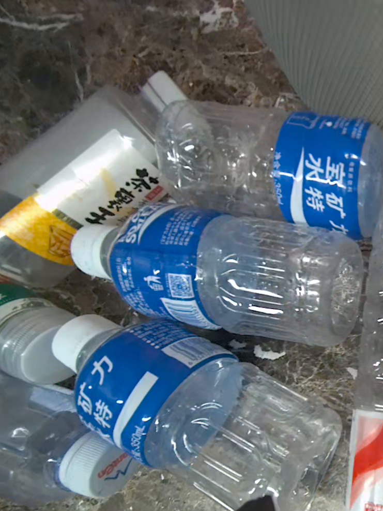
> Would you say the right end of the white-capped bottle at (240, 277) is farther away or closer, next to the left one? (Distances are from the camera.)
closer
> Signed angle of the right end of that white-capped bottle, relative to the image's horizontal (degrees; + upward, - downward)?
-11
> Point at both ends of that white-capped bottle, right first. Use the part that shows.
(360, 300) and (72, 245)
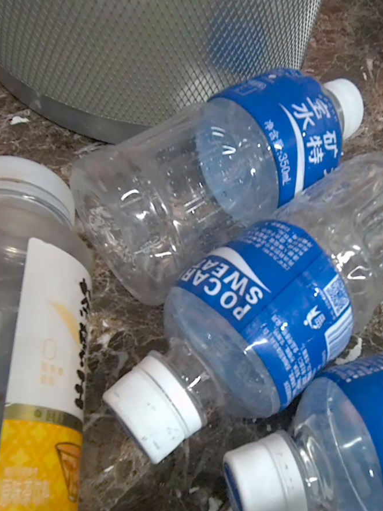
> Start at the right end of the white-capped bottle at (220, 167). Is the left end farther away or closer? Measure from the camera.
closer
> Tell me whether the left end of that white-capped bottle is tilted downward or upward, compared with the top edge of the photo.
downward
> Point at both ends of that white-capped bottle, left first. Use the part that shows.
(92, 244) and (357, 86)
